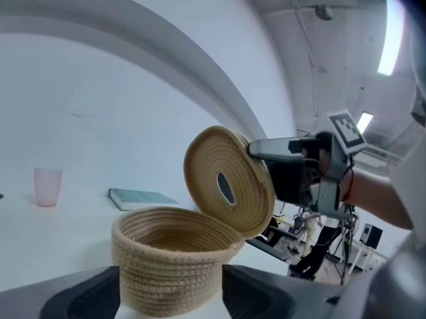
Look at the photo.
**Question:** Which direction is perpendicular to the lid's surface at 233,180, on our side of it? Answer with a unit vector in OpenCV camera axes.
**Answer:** (-0.58, 0.18, -0.79)

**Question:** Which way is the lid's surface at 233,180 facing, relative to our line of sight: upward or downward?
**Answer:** Down.

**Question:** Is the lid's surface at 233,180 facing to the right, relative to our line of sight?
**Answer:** No.

